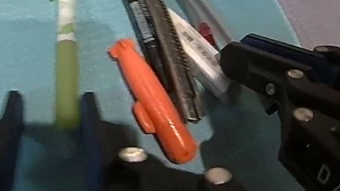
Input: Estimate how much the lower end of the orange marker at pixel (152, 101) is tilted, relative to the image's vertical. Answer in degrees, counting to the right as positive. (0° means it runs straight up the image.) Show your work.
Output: Ends: lower (184, 163); upper (118, 40)
Result: 28
